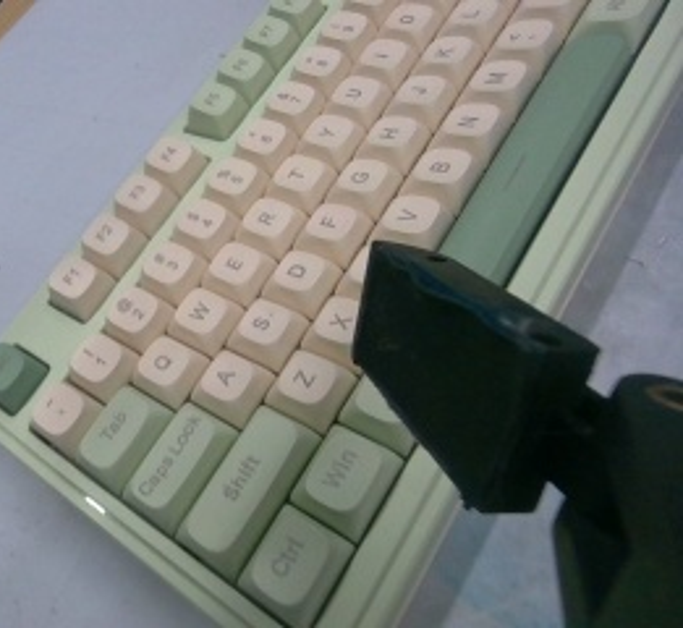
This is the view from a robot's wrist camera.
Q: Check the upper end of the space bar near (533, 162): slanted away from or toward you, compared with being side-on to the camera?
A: away from me
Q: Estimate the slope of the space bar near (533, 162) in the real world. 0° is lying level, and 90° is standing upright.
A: 0 deg
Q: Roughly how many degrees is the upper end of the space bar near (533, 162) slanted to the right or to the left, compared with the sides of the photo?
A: to the right by 30 deg
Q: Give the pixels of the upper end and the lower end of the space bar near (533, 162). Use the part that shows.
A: (611, 30) and (470, 272)
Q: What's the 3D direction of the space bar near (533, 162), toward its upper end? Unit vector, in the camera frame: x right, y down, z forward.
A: [0.47, -0.78, 0.41]
